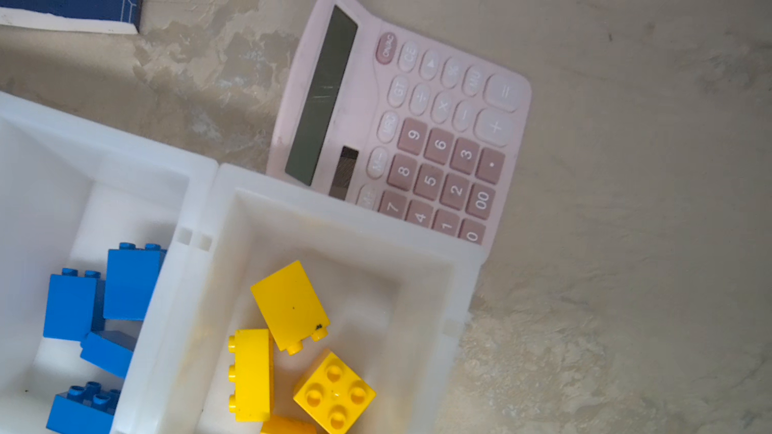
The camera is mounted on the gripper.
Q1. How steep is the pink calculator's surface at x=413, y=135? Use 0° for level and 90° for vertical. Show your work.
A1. Normal (right, down, forward): (0.35, -0.23, -0.91)
Up: (0.22, -0.28, -0.93)
Result: 8 degrees.

